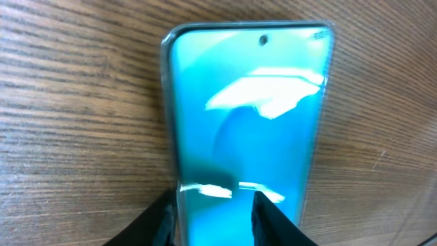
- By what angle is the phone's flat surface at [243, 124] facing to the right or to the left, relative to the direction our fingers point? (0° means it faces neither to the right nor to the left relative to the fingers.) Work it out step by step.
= Normal (right, down, forward): (0.32, 0.40, -0.86)
Fingers: (0.01, -0.44, 0.90)
Result: Right by 19°
